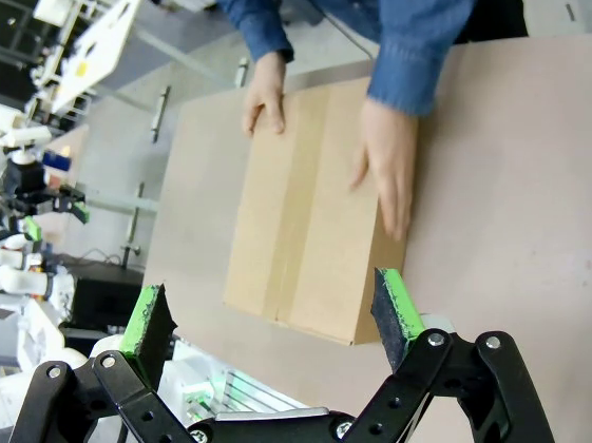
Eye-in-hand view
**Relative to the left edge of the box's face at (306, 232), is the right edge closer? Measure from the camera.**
Yes.

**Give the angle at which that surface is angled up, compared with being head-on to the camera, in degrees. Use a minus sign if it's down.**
12

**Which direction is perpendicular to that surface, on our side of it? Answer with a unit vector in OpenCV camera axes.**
(-0.64, -0.19, -0.75)

